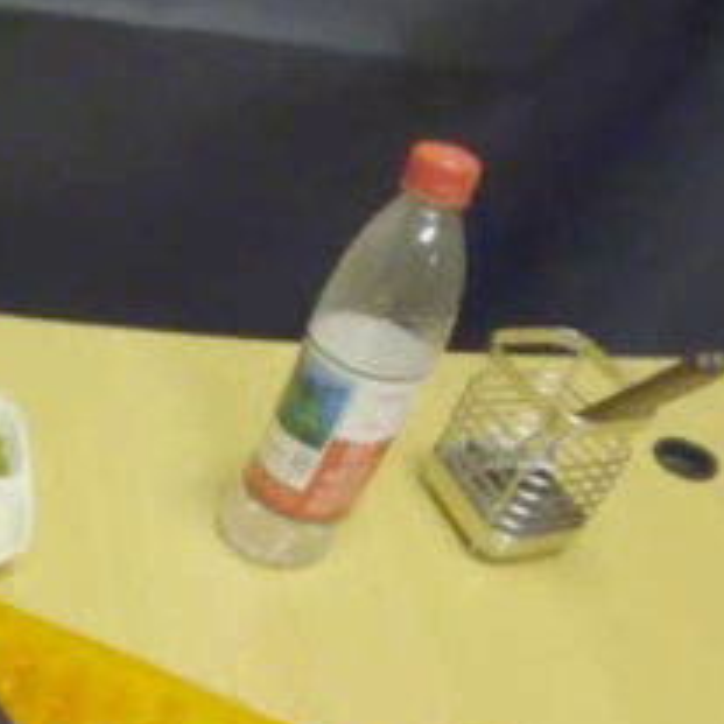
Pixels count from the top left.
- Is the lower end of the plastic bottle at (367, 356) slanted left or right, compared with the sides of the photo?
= Left.
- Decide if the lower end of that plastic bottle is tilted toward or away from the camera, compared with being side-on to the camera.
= Away.
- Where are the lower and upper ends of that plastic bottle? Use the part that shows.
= (263, 562) and (445, 142)
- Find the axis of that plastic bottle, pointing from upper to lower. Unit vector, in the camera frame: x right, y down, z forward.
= [-0.33, 0.89, 0.33]
